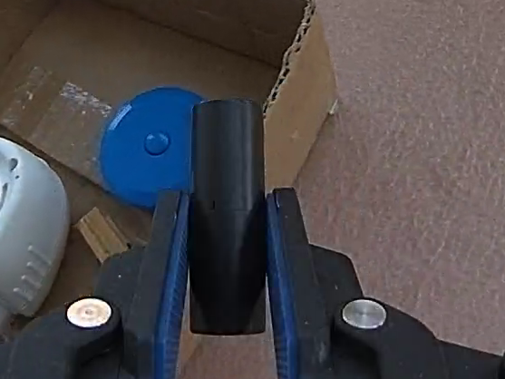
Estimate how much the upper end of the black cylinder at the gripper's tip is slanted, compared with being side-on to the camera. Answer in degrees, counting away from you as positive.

2

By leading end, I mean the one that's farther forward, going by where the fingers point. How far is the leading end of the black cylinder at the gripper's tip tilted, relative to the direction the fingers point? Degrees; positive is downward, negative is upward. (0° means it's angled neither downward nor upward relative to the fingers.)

-58

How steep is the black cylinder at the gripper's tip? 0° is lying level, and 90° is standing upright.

13 degrees

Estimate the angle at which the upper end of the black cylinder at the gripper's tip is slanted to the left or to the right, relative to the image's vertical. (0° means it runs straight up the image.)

0 degrees

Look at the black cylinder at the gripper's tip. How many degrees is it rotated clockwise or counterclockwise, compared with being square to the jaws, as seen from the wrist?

0 degrees

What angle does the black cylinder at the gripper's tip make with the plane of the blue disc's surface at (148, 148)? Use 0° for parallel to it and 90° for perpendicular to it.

14 degrees

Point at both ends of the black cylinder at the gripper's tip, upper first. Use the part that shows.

(228, 100) and (226, 335)

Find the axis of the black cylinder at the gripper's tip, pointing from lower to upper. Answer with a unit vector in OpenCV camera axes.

[0.00, -1.00, 0.08]

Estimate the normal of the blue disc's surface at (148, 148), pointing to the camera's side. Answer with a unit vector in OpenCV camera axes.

[-0.21, -0.31, -0.93]

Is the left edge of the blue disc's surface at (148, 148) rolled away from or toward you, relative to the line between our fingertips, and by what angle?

away by 15 degrees

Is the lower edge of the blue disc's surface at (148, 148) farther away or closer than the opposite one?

closer

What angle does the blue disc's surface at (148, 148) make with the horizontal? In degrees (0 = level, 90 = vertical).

1 degree

